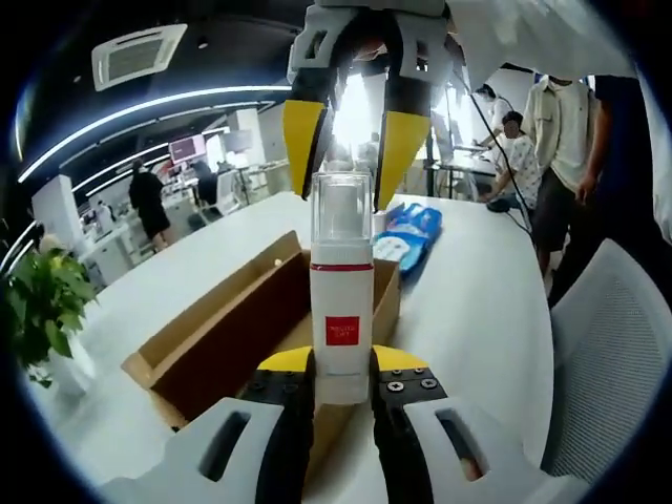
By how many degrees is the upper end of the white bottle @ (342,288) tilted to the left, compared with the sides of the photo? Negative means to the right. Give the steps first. Ends: upper (342,172); lower (341,403)
Result: 0
